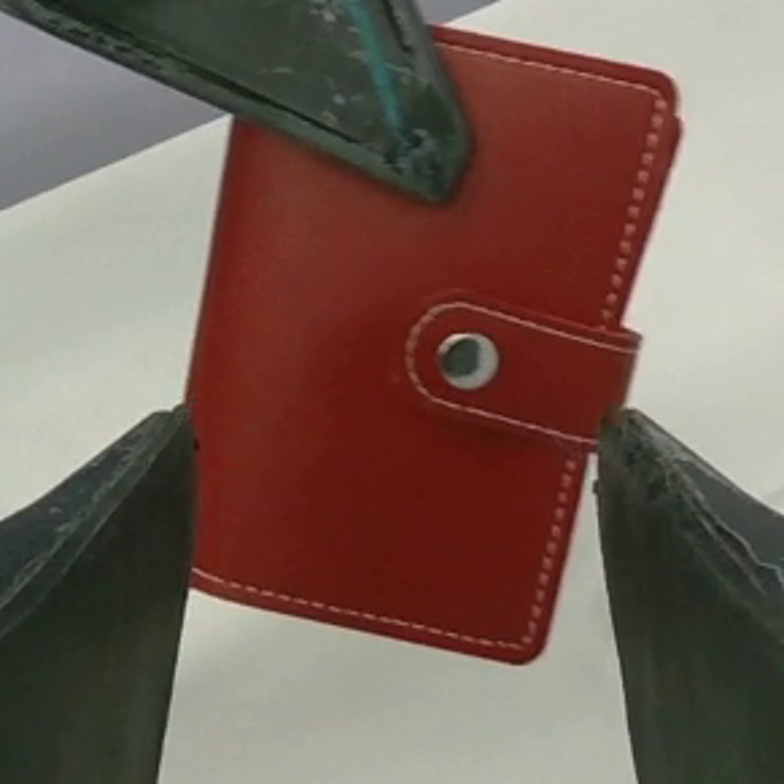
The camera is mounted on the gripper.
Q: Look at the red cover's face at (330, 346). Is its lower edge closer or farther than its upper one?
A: farther
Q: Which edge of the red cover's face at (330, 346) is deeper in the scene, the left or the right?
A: the left edge
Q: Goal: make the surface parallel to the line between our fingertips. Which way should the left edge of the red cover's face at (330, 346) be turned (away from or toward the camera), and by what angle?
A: turn it 9° toward the camera
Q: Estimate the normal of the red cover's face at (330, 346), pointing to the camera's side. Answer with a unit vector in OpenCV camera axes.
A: (-0.17, 0.21, -0.96)
